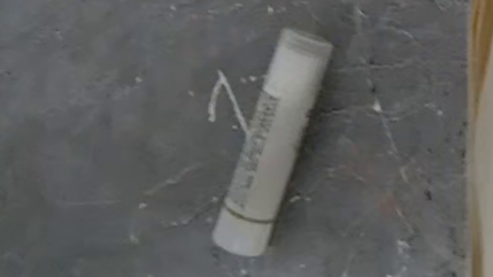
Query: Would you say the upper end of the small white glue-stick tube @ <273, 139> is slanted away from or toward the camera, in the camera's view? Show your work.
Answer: Ends: upper <308, 33>; lower <235, 253>
Axis, lower to upper (right, down, forward): x=0.30, y=-0.93, z=-0.22
Result: toward
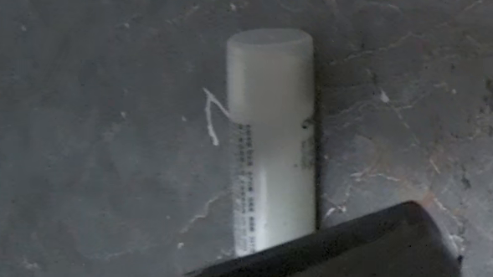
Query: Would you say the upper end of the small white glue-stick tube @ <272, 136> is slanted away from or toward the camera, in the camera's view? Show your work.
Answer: Ends: upper <271, 28>; lower <273, 248>
Axis, lower to upper (right, down, forward): x=-0.07, y=-0.93, z=-0.35
Result: toward
